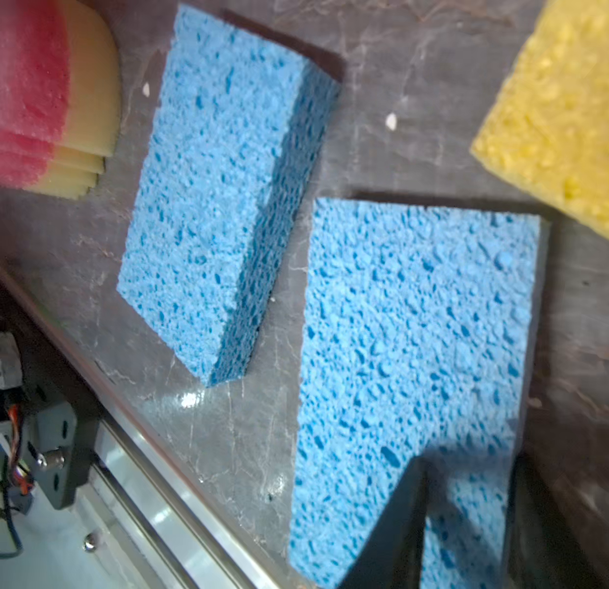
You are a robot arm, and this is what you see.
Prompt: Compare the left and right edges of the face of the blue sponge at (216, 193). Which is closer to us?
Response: right

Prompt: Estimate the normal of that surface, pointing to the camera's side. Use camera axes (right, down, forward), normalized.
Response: x=-0.74, y=0.04, z=-0.67

